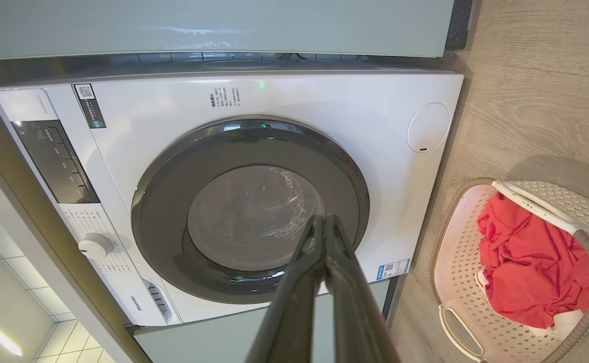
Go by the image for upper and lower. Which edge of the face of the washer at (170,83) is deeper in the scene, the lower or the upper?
Lower.
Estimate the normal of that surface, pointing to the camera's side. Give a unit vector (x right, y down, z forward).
x=0.15, y=0.47, z=-0.87
